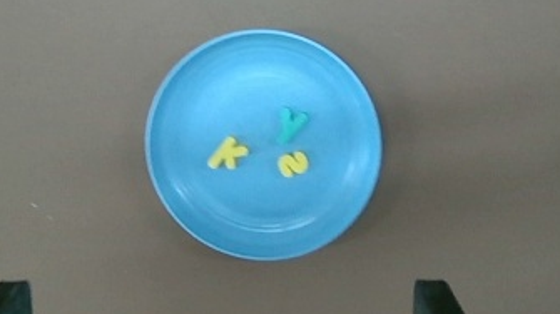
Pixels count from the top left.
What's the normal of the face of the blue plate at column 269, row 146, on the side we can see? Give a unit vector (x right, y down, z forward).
[-0.03, 0.22, -0.98]
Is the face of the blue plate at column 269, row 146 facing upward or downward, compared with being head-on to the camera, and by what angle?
12 degrees down
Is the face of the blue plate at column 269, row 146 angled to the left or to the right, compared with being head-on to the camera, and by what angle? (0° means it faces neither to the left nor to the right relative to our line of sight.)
3 degrees left
